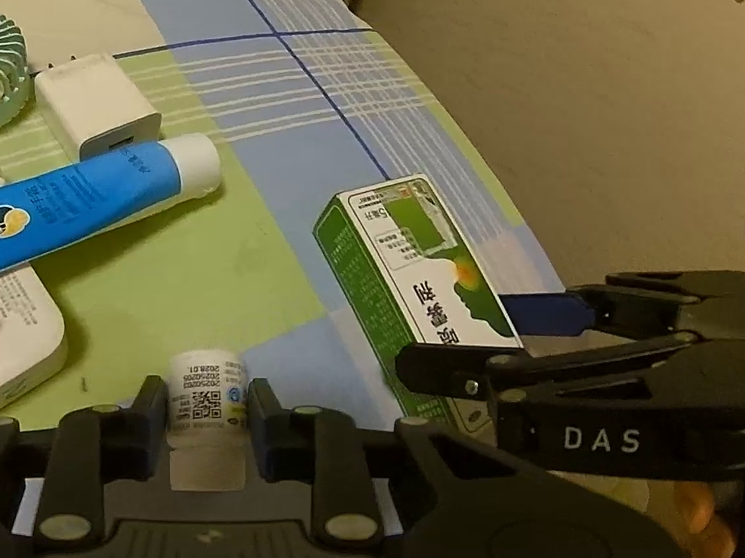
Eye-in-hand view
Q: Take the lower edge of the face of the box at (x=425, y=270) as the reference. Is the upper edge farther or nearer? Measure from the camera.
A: farther
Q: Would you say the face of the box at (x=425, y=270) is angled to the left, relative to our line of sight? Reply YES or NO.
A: NO
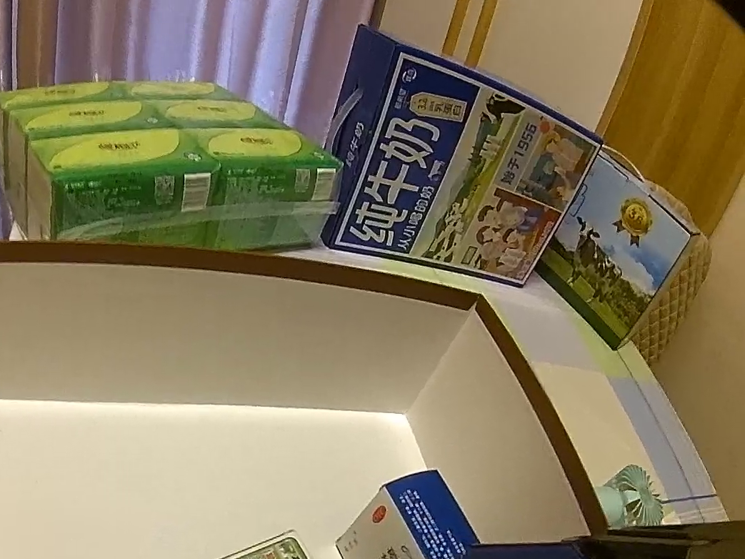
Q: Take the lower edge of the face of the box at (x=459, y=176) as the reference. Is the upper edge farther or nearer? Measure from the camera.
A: nearer
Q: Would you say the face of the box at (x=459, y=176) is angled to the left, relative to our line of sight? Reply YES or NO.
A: NO
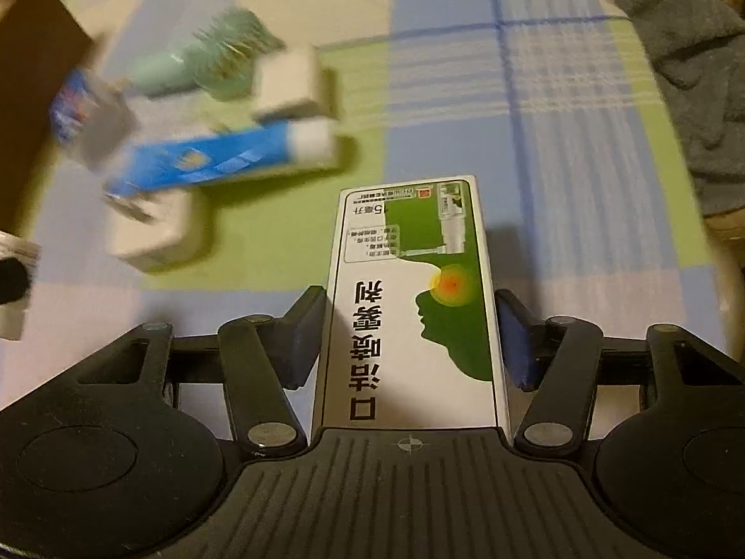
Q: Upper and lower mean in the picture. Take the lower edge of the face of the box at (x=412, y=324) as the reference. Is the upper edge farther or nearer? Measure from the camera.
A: farther
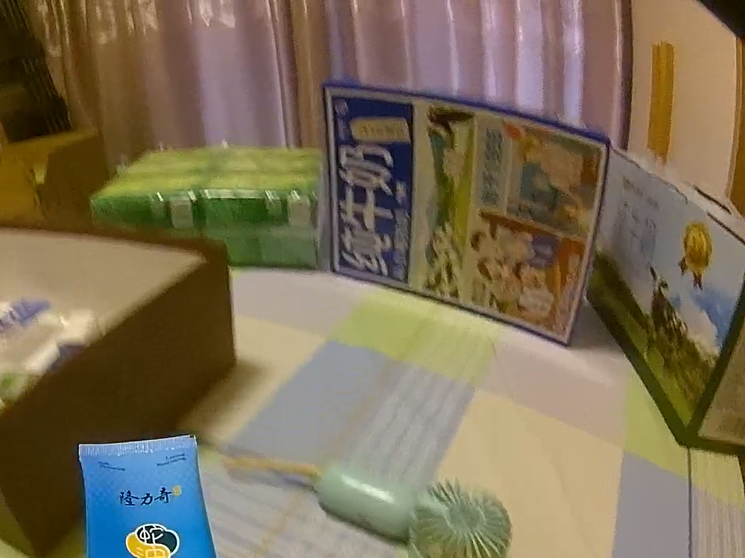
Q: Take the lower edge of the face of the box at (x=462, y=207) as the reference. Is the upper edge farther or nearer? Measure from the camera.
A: nearer
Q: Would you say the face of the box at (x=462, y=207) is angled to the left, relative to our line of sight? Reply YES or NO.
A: YES
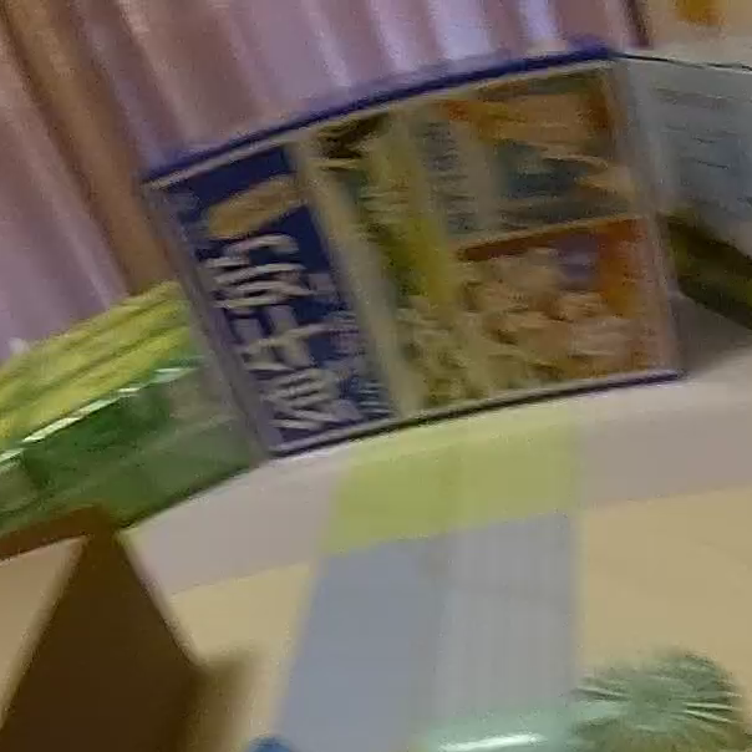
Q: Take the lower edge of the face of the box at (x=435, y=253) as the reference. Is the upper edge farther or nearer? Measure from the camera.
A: nearer
